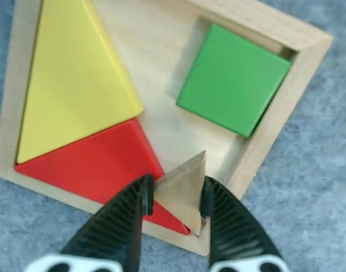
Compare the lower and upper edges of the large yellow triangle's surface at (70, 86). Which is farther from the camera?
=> lower
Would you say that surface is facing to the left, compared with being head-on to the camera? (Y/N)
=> Y
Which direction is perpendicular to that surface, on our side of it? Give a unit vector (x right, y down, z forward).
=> (-0.15, 0.33, -0.93)
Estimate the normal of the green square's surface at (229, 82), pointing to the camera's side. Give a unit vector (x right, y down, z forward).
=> (-0.14, 0.32, -0.94)
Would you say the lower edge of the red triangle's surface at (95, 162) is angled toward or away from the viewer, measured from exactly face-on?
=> away
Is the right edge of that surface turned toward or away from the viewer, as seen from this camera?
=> toward
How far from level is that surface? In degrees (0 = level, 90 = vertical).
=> 1°
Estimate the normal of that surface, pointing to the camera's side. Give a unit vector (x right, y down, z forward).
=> (-0.14, 0.34, -0.93)
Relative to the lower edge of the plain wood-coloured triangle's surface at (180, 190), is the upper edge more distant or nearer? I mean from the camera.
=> nearer
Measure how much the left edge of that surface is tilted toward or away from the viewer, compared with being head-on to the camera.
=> 12° away
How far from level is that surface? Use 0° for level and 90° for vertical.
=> 6°
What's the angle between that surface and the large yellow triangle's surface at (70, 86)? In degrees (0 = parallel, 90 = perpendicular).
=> 6°
